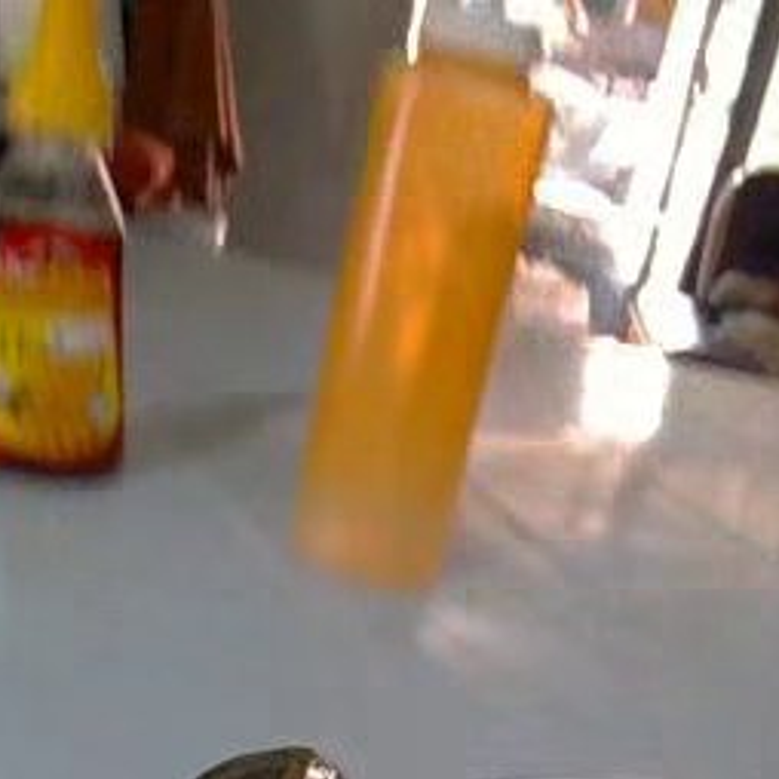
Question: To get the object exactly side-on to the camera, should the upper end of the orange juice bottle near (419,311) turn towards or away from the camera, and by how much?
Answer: turn it 9 degrees away from the camera

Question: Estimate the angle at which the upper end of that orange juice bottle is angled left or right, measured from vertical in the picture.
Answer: 13 degrees right

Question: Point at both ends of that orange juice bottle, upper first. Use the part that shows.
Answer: (488,5) and (358,580)

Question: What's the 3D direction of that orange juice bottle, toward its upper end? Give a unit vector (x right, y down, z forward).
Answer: [0.22, -0.95, -0.21]

